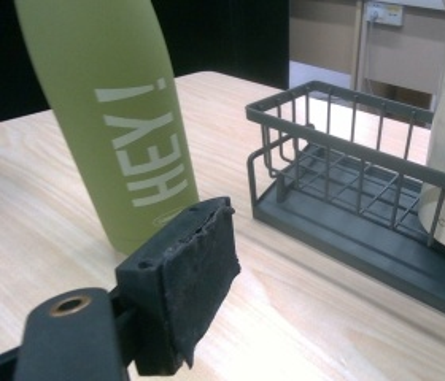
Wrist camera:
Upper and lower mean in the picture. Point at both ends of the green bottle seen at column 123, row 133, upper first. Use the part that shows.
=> column 81, row 0 and column 158, row 244
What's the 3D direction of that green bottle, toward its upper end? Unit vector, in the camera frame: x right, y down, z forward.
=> [-0.12, -0.83, -0.55]
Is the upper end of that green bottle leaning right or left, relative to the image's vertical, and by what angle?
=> 17° left
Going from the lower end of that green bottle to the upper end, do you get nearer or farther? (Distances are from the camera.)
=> nearer
